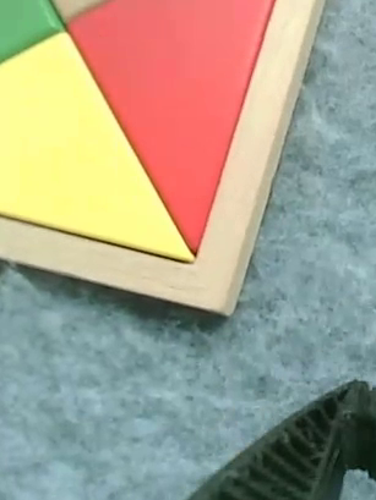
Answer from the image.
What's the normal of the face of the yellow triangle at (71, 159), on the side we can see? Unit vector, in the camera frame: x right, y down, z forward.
[-0.34, -0.20, -0.92]
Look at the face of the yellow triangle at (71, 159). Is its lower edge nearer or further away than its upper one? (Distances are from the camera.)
nearer
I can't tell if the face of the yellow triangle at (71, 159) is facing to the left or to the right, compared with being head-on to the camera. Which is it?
left
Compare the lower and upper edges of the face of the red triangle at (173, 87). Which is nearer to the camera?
lower
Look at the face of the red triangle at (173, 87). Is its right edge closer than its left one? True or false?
true
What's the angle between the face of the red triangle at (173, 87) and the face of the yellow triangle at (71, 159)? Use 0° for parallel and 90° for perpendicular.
1°
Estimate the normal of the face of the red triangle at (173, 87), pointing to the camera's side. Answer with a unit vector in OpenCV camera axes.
[-0.32, -0.21, -0.92]
